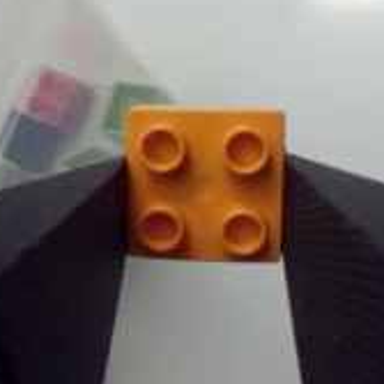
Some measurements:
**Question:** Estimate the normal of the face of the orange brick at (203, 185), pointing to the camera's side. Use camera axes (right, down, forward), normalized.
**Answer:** [-0.05, 0.15, -0.99]

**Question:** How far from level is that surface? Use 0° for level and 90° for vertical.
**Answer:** 26 degrees

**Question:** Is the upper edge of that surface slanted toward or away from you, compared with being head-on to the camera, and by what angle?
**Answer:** toward by 8 degrees

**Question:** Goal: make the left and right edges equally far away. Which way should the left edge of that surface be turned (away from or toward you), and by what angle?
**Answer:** turn it toward me by 2 degrees

